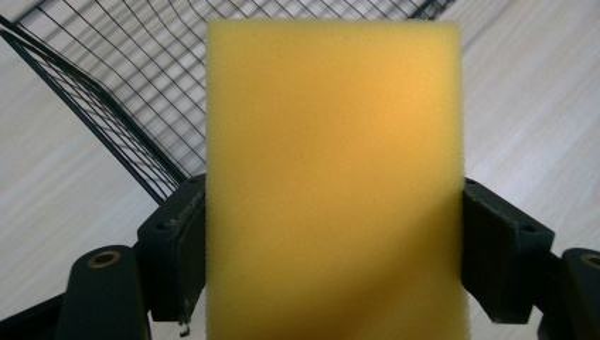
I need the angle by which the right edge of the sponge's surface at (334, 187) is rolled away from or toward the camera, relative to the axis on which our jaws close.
3 degrees away
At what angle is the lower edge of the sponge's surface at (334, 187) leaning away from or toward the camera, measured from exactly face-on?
5 degrees away
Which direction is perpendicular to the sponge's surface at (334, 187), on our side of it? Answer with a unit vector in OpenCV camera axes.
x=0.05, y=0.03, z=-1.00
